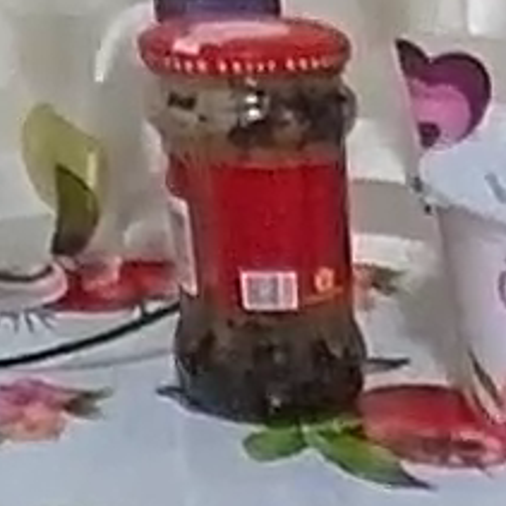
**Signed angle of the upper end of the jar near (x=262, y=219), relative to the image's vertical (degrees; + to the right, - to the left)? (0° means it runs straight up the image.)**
-4

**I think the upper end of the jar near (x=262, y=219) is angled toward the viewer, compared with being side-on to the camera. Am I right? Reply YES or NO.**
YES

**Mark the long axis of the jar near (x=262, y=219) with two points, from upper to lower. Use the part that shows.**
(x=245, y=17) and (x=273, y=423)

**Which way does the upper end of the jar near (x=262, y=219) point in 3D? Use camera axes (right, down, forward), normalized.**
x=-0.02, y=-0.94, z=-0.33

